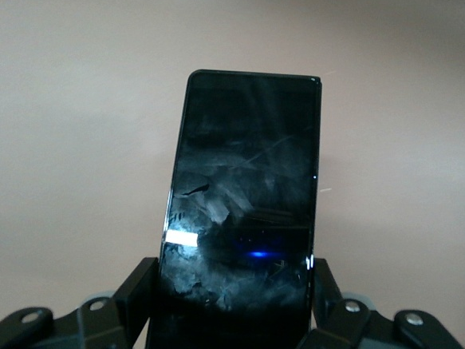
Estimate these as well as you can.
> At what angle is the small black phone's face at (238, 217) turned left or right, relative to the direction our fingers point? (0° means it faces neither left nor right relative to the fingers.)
2 degrees left.
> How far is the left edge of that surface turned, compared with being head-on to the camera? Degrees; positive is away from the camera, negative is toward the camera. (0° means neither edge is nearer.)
5
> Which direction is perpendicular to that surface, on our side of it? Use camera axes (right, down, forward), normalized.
[-0.11, -0.19, -0.97]
